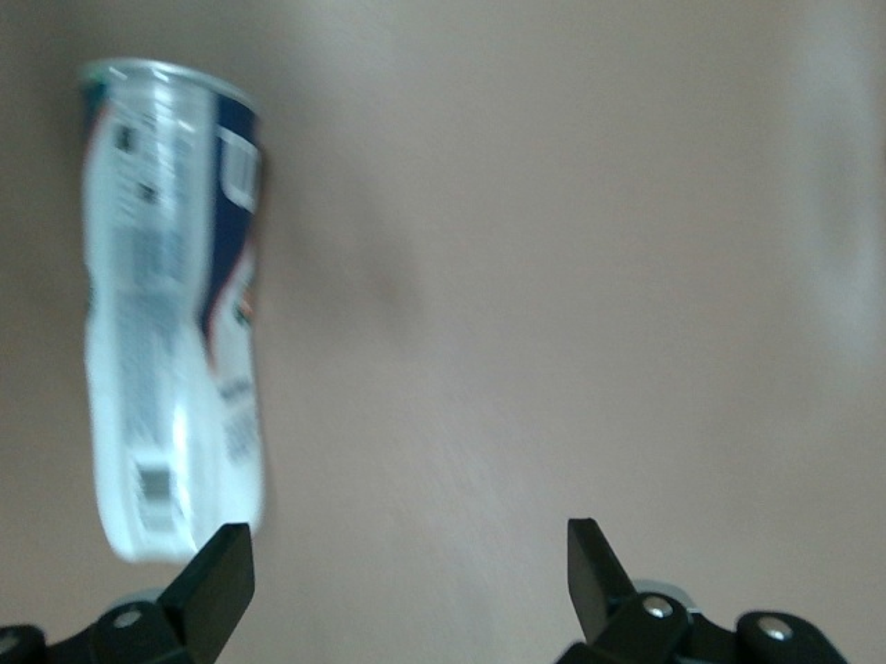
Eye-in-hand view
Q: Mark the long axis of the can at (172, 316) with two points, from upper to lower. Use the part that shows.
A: (168, 63) and (179, 560)
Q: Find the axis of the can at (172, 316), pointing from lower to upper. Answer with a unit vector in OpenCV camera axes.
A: [0.02, -1.00, -0.08]
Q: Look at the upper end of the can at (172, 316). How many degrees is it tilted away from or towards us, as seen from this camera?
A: Towards by 3°
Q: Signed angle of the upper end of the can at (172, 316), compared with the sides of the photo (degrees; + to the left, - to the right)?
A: 1
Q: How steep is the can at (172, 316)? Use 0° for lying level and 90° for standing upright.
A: 0°
